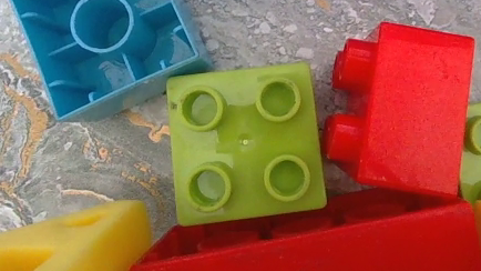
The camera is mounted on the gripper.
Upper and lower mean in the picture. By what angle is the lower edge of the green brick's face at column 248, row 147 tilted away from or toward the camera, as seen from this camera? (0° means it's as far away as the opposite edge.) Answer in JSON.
{"direction": "away", "degrees": 2}
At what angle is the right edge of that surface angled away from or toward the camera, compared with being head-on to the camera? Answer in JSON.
{"direction": "toward", "degrees": 6}
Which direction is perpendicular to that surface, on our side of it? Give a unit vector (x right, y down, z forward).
x=-0.12, y=0.02, z=-0.99
